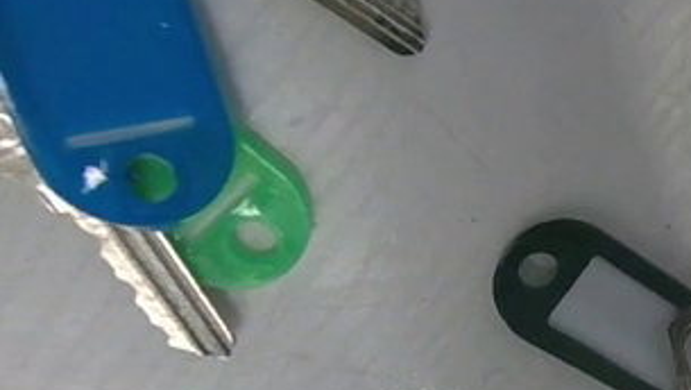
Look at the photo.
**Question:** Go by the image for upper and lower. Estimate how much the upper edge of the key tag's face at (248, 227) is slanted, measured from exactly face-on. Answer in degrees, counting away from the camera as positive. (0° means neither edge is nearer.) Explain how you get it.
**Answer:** Normal (right, down, forward): (0.02, 0.42, -0.91)
Result: -27

